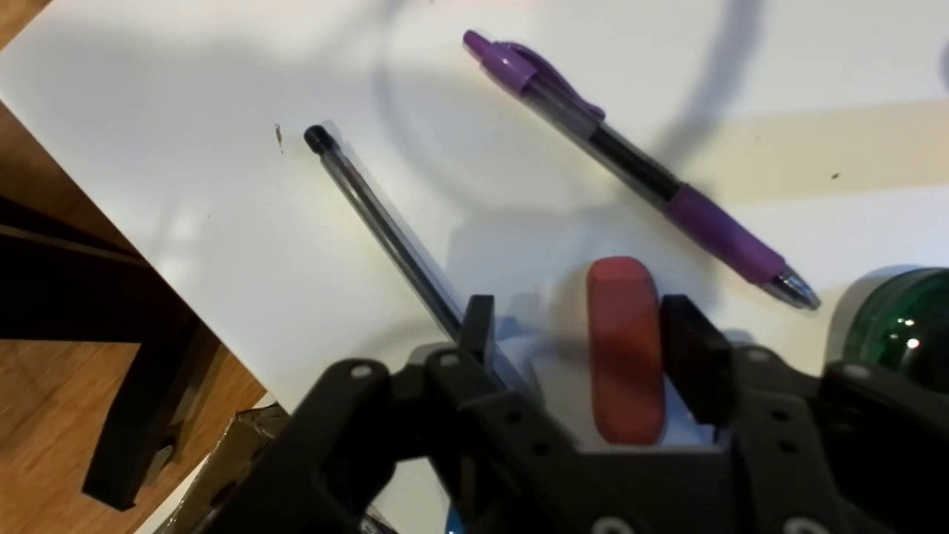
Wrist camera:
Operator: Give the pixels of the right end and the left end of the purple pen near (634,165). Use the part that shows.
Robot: (813,311) and (468,29)
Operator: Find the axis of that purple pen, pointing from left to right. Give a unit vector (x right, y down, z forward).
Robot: [0.73, 0.66, -0.15]
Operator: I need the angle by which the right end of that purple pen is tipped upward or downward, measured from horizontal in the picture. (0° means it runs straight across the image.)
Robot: Downward by 39°.
